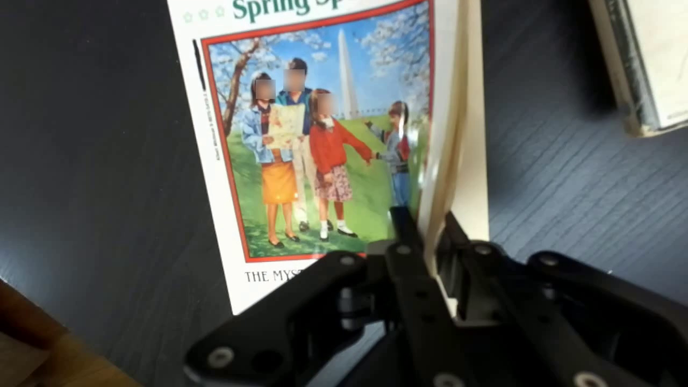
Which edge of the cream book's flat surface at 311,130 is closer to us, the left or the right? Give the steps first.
Normal (right, down, forward): x=-0.22, y=0.27, z=-0.94
Result: Right.
